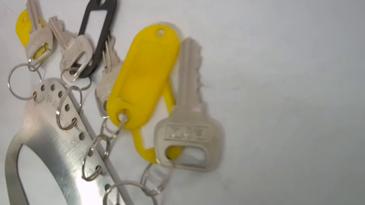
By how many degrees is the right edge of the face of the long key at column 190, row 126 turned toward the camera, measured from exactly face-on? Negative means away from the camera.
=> 11
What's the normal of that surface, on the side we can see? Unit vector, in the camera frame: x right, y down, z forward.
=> x=-0.22, y=-0.17, z=-0.96
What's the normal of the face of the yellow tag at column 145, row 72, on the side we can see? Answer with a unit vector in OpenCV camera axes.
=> x=-0.17, y=-0.22, z=-0.96
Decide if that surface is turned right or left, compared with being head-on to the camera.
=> left
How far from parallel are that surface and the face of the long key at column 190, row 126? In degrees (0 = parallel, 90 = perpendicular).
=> 4°
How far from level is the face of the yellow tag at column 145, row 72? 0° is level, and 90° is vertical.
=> 4°
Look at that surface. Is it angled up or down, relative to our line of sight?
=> up
